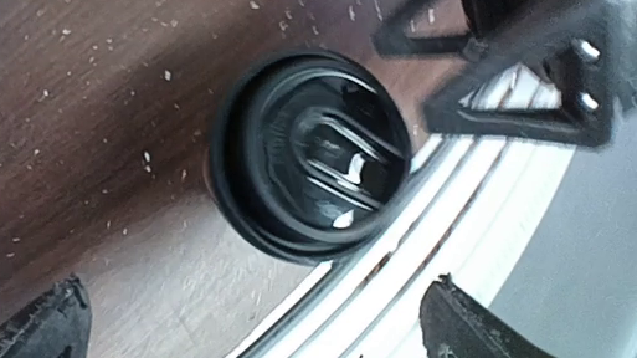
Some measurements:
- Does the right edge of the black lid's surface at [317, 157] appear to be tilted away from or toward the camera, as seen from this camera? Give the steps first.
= Normal (right, down, forward): (0.47, -0.08, -0.88)
Result: away from the camera
